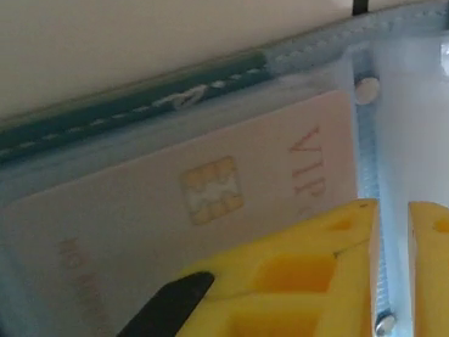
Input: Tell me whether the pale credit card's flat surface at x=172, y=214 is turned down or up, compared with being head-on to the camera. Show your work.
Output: Normal (right, down, forward): (0.31, 0.42, -0.86)
Result: down
